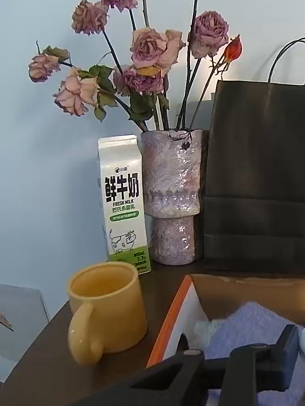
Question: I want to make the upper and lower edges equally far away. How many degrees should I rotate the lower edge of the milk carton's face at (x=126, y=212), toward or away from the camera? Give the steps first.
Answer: Normal (right, down, forward): [0.27, 0.16, -0.95]
Result: turn it toward the camera by 11 deg

